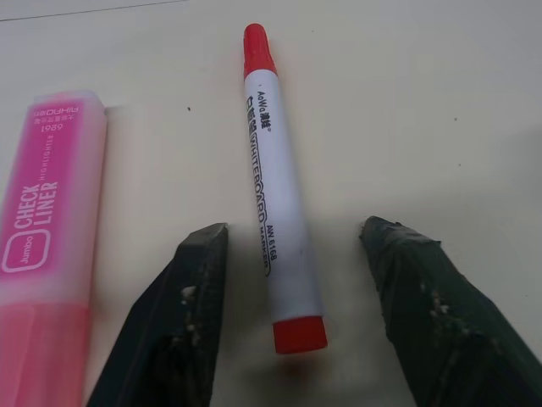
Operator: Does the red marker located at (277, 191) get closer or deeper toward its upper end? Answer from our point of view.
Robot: deeper
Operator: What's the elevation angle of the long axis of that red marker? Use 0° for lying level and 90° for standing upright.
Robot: 1 degree
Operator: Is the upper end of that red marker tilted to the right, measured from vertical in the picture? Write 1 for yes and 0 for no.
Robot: 0
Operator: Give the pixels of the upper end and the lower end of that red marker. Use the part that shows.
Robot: (251, 24) and (302, 353)
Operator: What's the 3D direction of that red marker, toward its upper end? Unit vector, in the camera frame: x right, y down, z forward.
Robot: [-0.12, -0.86, 0.49]
